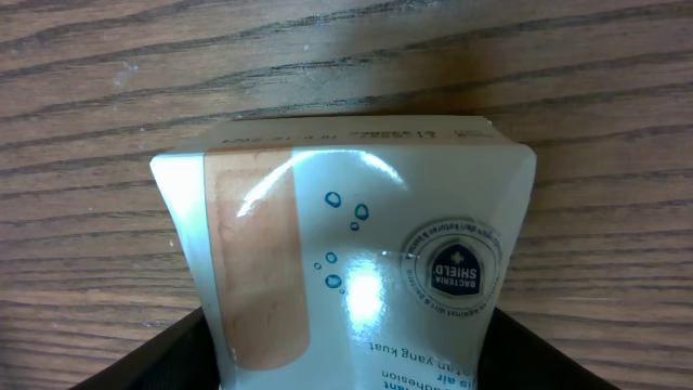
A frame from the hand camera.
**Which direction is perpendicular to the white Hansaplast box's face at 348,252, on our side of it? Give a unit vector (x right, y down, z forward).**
x=-0.12, y=0.30, z=-0.95

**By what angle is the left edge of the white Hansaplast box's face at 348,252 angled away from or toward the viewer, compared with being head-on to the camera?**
away from the viewer by 8 degrees

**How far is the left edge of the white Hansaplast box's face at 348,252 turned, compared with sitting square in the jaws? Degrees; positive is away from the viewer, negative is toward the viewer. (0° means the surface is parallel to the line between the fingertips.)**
7

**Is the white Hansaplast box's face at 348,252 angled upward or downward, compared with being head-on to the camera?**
downward

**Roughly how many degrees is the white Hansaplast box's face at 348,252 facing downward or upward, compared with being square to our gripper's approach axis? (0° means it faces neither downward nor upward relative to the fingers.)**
upward by 7 degrees

